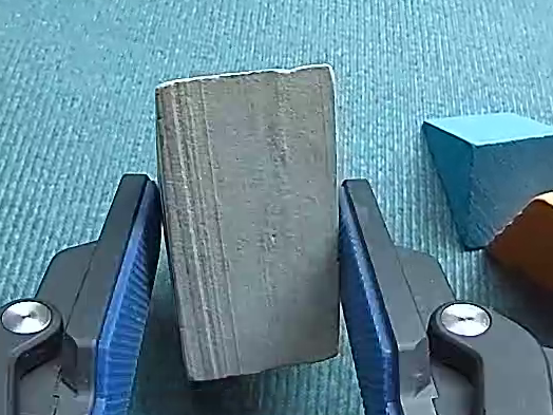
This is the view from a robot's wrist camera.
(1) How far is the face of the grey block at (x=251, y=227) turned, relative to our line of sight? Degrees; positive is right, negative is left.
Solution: 11
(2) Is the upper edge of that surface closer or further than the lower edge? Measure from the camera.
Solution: closer
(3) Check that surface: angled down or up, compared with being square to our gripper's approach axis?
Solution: up
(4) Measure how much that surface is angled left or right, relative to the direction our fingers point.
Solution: right by 9°
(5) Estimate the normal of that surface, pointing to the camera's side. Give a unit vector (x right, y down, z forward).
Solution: (0.21, 0.32, -0.92)
